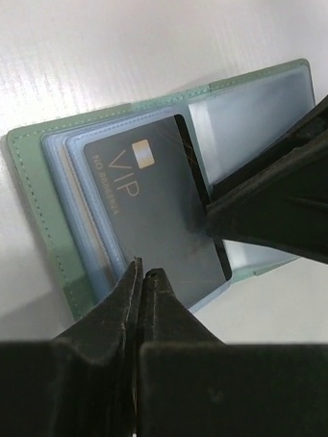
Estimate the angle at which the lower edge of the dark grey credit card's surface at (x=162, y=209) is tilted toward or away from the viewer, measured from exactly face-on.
1 degree toward
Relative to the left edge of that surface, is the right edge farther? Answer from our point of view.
yes
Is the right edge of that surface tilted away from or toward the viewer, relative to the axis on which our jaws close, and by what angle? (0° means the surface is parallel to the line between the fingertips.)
34 degrees away
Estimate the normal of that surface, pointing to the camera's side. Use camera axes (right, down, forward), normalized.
x=0.55, y=0.00, z=-0.83
